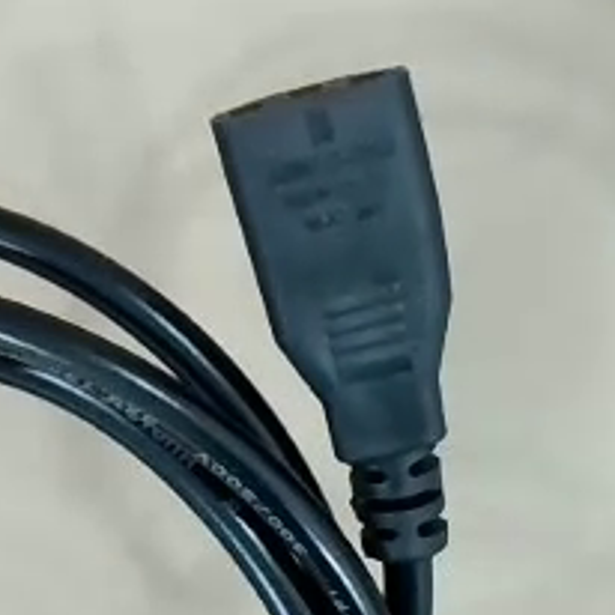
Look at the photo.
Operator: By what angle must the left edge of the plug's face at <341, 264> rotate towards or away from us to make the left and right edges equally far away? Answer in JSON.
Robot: {"turn": "away", "degrees": 2}
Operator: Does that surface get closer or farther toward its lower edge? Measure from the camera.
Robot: farther
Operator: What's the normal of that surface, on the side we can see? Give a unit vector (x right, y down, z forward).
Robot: x=0.01, y=0.23, z=-0.97
